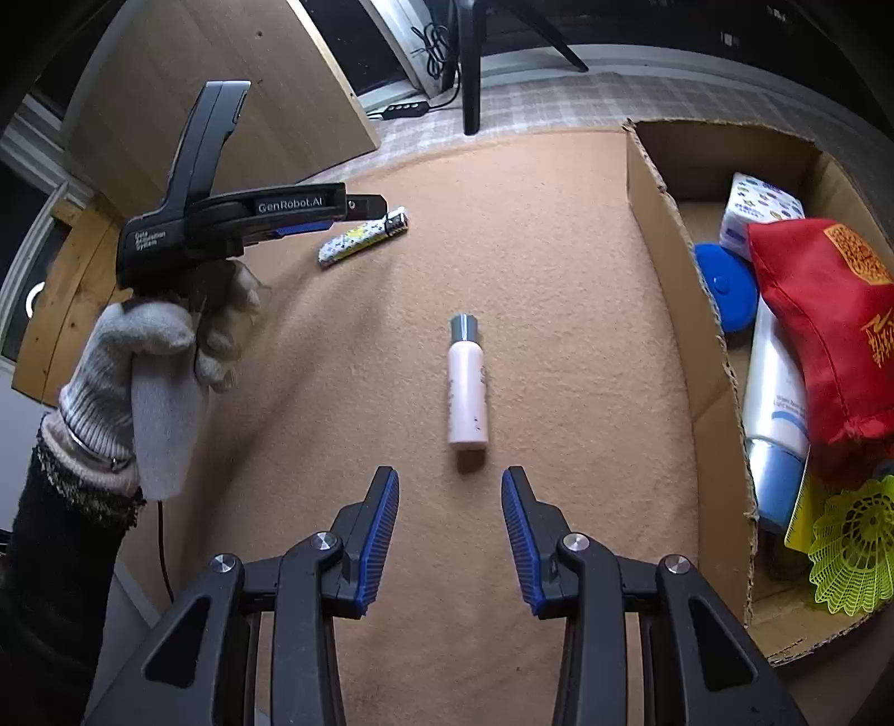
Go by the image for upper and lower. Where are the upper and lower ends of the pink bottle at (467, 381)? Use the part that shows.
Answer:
(464, 314) and (468, 449)
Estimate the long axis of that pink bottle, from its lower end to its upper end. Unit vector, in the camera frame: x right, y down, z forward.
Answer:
[0.00, -0.87, 0.49]
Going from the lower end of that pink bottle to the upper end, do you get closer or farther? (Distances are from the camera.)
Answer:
Farther
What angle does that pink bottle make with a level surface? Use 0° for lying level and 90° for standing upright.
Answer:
7°
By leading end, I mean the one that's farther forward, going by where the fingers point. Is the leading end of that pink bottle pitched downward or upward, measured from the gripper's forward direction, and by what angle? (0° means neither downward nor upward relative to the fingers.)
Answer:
49° upward
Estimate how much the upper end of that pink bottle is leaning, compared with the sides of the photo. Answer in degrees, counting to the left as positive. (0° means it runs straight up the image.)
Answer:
2
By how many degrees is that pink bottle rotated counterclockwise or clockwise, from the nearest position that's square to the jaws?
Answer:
0°
